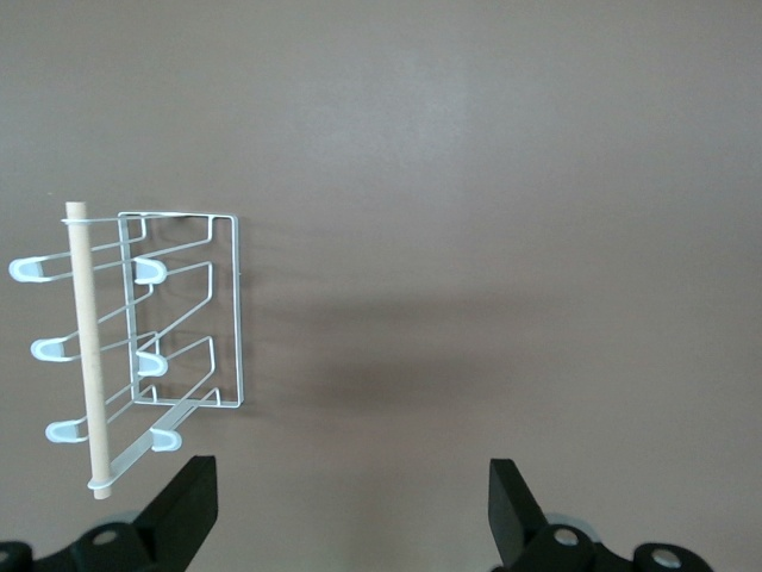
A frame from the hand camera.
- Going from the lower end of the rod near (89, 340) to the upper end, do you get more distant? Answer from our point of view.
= nope
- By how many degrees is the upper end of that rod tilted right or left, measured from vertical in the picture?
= left by 6°
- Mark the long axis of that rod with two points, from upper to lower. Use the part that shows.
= (75, 202) and (103, 481)
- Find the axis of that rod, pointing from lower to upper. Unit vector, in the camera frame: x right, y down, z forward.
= (0.05, -0.98, -0.21)
